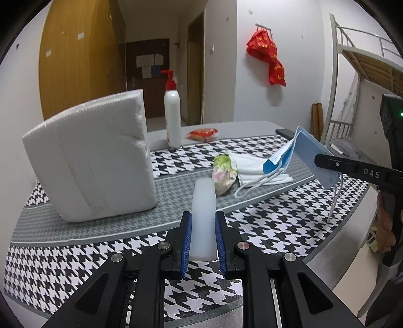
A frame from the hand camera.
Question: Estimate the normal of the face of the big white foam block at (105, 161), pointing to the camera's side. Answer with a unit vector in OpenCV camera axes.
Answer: [0.35, 0.50, -0.80]

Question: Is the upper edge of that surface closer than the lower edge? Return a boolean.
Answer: True

